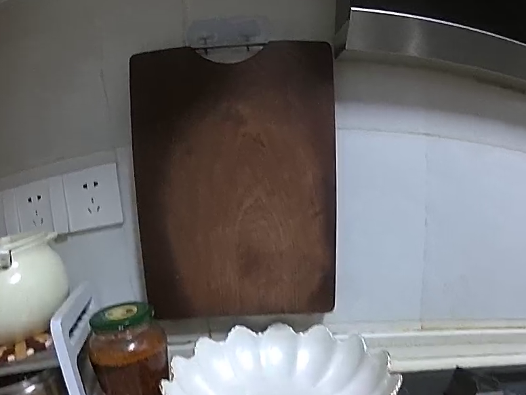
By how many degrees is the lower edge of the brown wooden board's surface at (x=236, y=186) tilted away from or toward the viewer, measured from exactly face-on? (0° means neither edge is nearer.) 2° away from the viewer.
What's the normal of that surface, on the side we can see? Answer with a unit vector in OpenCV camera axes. x=0.03, y=0.06, z=-1.00
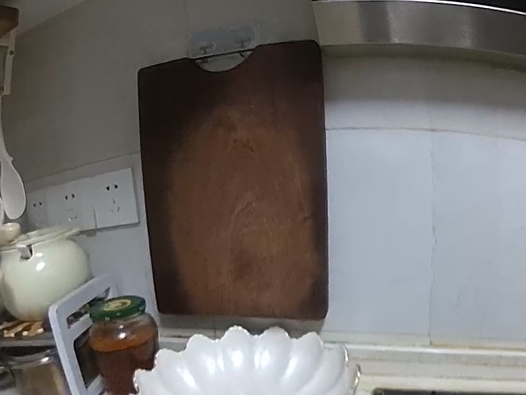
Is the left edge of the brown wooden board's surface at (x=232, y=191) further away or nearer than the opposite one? Further away.
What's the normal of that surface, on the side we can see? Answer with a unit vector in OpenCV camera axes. x=-0.27, y=0.07, z=-0.96
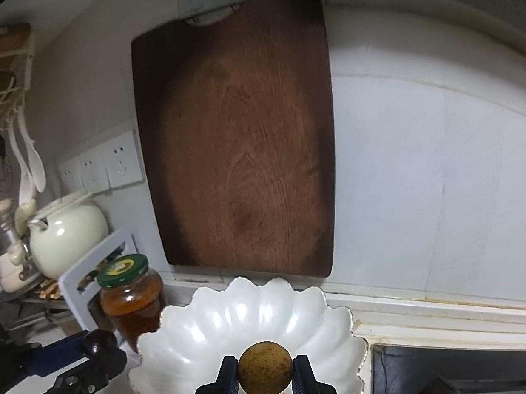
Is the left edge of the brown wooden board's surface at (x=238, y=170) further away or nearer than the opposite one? Further away.
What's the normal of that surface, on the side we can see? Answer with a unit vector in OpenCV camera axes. x=-0.30, y=0.25, z=-0.92
